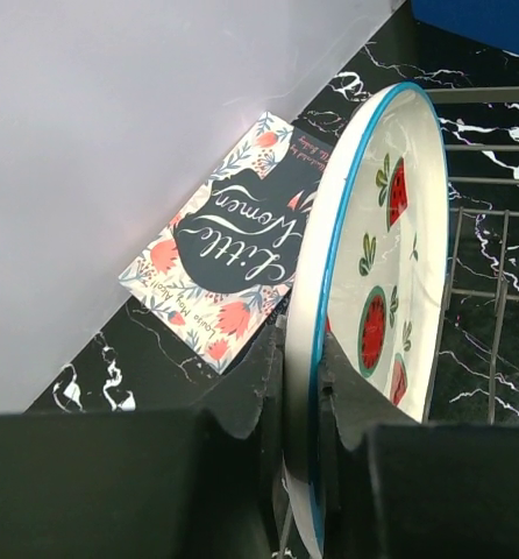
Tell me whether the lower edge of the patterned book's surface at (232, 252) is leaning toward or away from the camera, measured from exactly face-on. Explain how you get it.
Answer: Normal (right, down, forward): x=-0.33, y=-0.35, z=-0.87
Result: Toward
